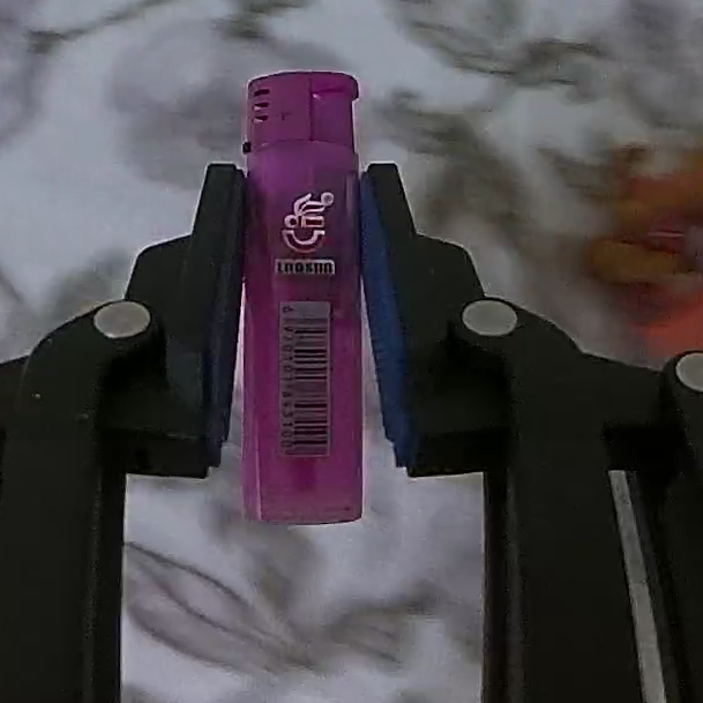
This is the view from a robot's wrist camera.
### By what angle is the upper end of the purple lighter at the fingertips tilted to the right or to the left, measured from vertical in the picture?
To the right by 1°

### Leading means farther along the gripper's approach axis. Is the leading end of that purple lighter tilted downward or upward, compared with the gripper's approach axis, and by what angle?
Upward by 49°

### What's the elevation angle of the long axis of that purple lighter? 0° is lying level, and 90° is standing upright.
4°

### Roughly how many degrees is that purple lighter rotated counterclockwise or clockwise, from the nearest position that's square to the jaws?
Clockwise by 1°

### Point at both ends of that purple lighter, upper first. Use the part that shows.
<306, 72> and <298, 523>

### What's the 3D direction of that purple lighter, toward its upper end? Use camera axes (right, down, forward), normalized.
x=0.00, y=-1.00, z=-0.04

